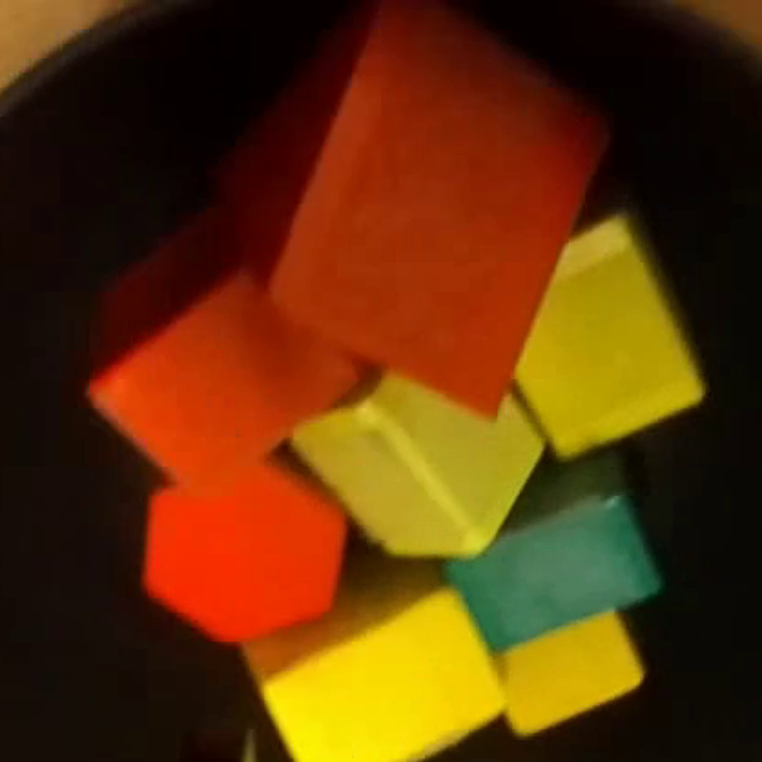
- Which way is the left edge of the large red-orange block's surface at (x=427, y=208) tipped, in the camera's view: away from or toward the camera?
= toward
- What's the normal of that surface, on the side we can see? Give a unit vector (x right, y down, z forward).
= (0.34, 0.18, -0.92)
